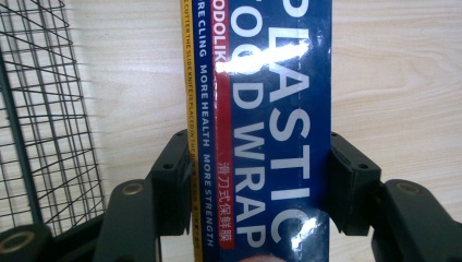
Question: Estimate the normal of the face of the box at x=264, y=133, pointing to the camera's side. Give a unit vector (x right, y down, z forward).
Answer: (0.12, 0.05, -0.99)

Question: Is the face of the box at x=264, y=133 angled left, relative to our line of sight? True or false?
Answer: false

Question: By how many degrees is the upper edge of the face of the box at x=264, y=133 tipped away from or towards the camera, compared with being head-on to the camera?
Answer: 4° towards the camera

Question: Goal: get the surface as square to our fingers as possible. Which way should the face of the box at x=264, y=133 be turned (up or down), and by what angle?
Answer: turn it 15° down

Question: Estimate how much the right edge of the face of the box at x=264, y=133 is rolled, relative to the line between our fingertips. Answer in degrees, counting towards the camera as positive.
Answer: -7

